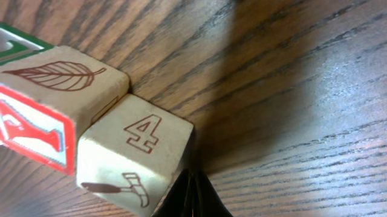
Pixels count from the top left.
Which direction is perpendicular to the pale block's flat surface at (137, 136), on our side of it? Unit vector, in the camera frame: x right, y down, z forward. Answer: (0.38, -0.73, -0.57)
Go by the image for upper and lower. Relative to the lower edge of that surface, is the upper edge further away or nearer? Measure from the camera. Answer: further away
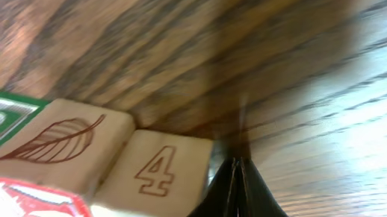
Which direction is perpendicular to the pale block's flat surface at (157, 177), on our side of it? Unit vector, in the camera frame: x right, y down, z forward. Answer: (-0.06, -0.65, -0.76)
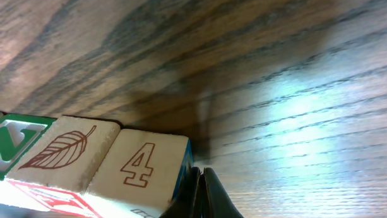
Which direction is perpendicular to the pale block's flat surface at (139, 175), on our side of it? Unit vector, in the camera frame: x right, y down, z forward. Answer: (-0.06, -0.67, -0.74)
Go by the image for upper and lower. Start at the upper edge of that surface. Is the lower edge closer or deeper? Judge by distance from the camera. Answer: closer
